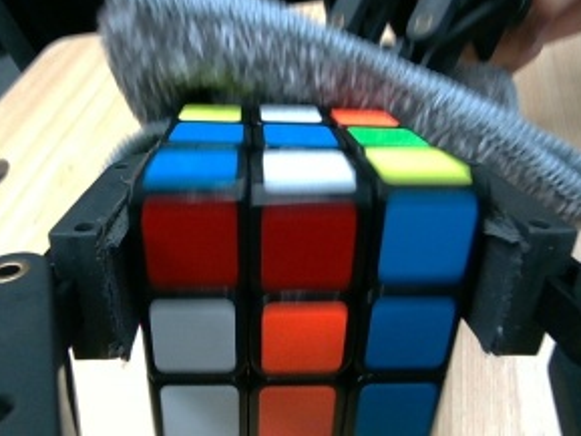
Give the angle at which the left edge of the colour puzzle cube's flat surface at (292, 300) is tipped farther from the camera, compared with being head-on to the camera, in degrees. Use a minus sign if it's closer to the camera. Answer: -4
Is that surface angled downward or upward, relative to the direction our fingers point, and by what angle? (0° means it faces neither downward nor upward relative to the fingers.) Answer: 4° downward
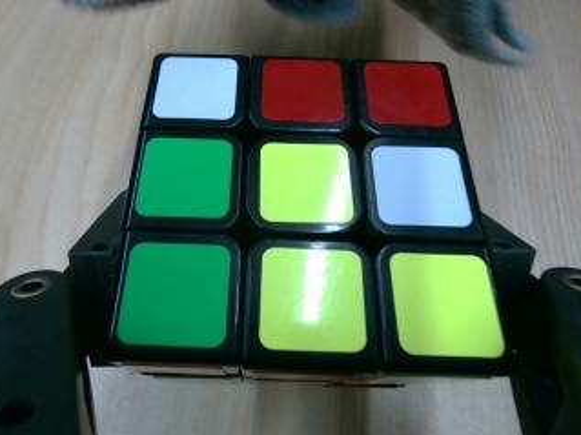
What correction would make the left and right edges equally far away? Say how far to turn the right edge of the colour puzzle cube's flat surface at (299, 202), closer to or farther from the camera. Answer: turn it 5° closer to the camera
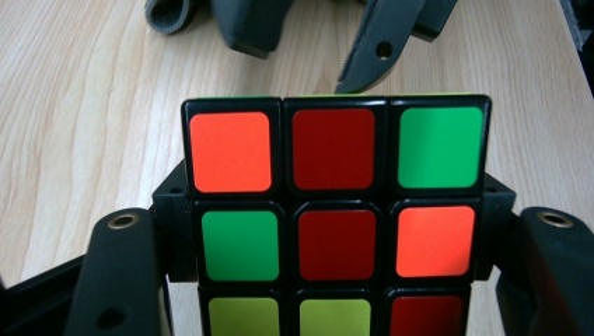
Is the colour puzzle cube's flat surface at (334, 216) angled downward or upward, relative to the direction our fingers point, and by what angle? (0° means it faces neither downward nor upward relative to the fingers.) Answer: 5° upward
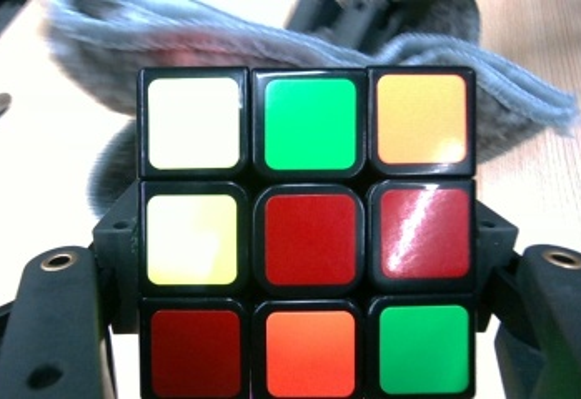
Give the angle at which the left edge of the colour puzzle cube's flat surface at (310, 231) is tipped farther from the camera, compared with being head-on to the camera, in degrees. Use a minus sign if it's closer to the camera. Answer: -6
